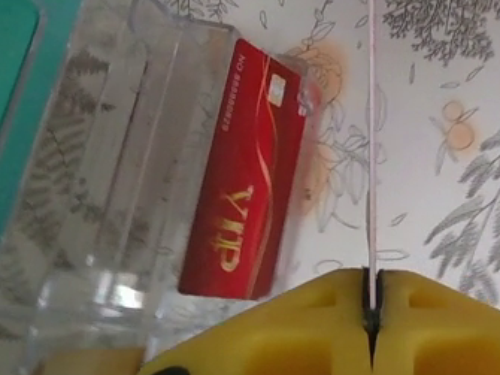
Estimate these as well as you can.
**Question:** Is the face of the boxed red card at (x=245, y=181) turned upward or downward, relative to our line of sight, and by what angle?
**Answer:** Down by 6 degrees.

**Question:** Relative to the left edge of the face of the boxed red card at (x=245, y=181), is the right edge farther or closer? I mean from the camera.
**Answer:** Farther.

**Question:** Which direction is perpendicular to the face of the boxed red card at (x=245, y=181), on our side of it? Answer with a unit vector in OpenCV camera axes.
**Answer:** [0.76, 0.08, -0.65]

